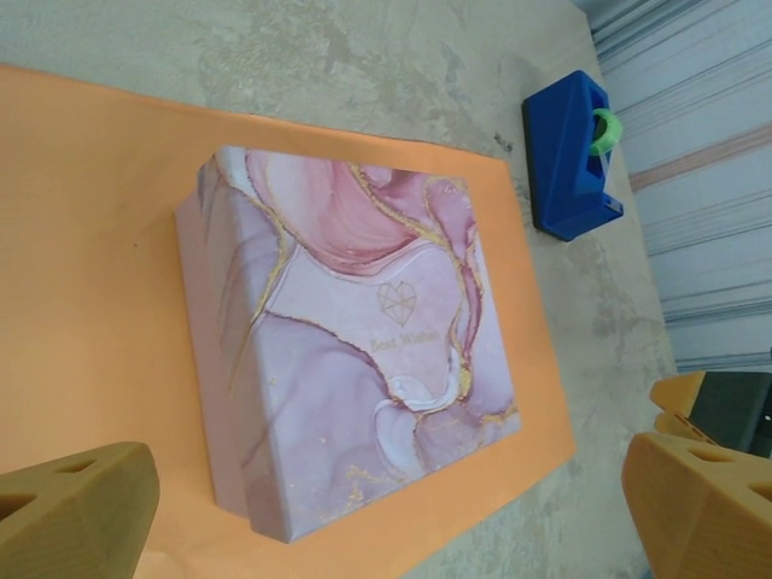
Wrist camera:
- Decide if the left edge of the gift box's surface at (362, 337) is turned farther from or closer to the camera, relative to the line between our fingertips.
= closer to the camera
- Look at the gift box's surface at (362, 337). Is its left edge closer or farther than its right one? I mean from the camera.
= closer
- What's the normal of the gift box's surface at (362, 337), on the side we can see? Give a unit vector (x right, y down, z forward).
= (0.65, -0.22, -0.73)
